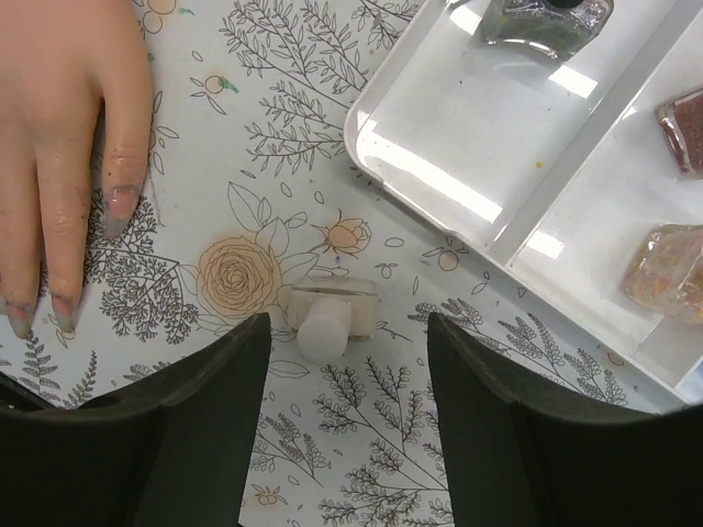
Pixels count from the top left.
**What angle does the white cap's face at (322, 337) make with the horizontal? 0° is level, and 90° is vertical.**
1°.

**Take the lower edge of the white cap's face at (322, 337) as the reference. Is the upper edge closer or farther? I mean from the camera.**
Closer.

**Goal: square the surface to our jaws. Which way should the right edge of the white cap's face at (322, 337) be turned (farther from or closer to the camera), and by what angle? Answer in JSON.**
{"turn": "farther", "degrees": 3}

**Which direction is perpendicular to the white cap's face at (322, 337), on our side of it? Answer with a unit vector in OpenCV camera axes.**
[-0.07, 0.12, -0.99]

